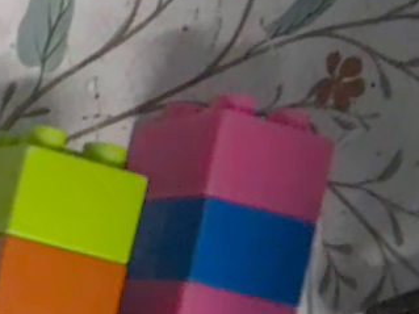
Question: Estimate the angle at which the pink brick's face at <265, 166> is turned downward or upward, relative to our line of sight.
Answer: 6° up

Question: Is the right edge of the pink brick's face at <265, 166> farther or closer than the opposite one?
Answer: farther

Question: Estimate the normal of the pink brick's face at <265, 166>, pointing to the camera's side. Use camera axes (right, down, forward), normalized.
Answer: x=0.66, y=-0.08, z=-0.74

